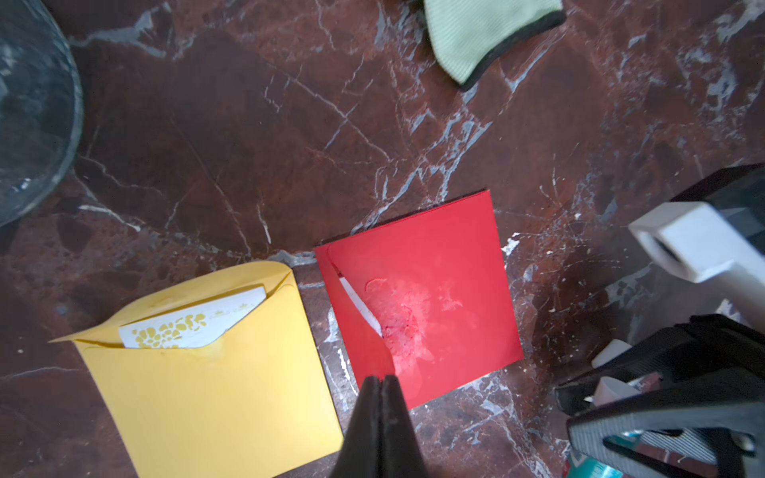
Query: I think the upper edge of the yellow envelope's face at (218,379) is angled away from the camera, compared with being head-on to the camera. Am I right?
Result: No.
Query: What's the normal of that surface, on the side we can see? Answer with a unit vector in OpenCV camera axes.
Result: [0.18, 0.15, -0.97]
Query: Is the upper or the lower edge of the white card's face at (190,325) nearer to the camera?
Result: Upper.
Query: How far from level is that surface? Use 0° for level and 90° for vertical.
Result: 3 deg.
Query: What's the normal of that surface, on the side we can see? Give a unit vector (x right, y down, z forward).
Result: [0.19, 0.16, -0.97]
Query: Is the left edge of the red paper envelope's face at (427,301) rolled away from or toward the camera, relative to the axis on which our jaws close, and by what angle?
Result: 10 deg toward.
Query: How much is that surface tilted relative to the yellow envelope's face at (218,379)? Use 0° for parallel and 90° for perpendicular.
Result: 3 deg.
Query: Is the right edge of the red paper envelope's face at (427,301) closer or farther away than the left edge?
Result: Farther away.
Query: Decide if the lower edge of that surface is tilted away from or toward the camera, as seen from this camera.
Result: Away.
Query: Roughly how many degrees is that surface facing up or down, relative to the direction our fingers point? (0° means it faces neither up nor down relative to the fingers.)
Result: 21 deg up.
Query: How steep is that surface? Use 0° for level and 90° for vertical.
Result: 0 deg.
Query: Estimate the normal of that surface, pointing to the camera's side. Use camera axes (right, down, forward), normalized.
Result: [0.18, 0.11, -0.98]
